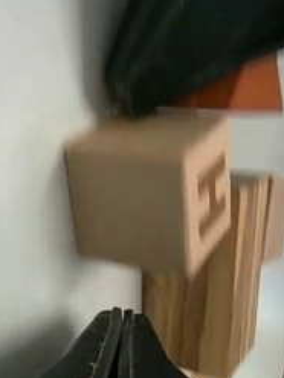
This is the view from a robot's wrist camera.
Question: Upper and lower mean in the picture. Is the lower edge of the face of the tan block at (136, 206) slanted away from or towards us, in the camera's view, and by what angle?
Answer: 29° away from us

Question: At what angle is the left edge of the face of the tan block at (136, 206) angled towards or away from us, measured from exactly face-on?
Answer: 26° away from us

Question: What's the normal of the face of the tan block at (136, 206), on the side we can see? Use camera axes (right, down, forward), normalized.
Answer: x=-0.39, y=0.42, z=-0.82

